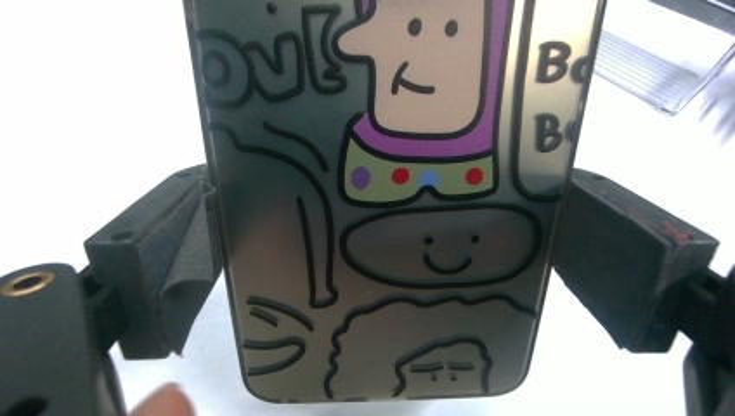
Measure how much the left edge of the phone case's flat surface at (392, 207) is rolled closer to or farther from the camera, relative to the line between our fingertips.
3° closer to the camera
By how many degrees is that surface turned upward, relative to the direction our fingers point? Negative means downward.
-5
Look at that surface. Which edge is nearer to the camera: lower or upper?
the upper edge
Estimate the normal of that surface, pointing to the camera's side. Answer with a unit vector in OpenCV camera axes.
x=0.06, y=0.39, z=-0.92
